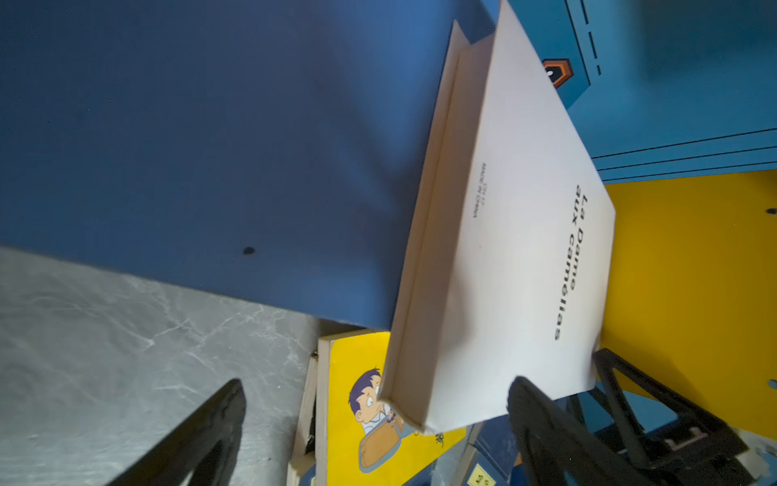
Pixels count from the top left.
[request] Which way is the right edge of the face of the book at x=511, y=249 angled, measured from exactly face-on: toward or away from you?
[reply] Away
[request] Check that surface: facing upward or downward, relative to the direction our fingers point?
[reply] Up
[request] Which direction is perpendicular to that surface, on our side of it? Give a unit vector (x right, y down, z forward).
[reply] (0.67, 0.05, -0.74)
